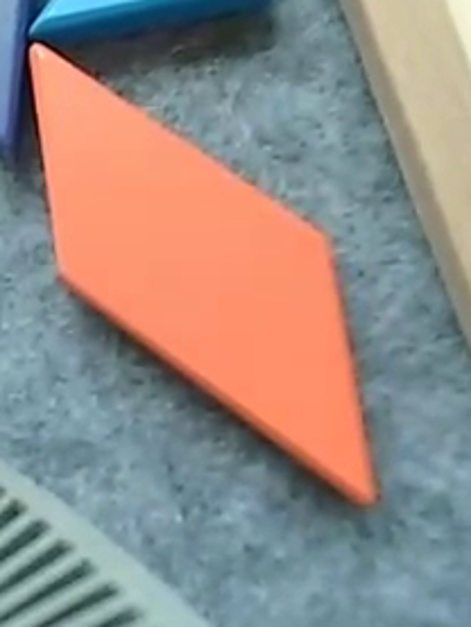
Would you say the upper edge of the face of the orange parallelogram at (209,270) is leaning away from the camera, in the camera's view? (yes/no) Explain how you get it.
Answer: Normal (right, down, forward): [0.07, -0.11, -0.99]
Result: Yes
